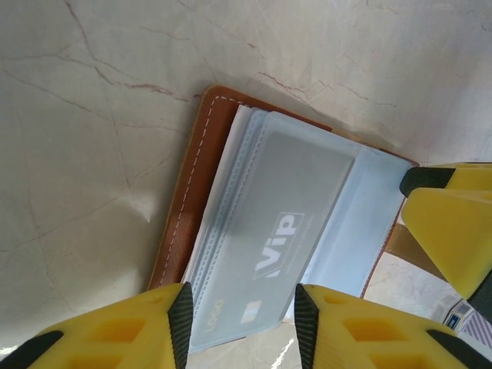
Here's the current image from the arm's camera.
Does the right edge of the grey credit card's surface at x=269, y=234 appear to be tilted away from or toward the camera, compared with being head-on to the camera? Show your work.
Normal (right, down, forward): x=0.58, y=0.37, z=-0.72
Result: away
